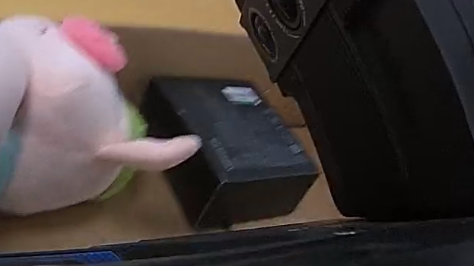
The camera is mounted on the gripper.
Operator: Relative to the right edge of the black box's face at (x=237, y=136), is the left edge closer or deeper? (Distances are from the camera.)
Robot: Closer
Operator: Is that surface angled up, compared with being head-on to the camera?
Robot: Yes
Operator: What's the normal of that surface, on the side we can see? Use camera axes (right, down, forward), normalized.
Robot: (0.45, -0.73, -0.52)
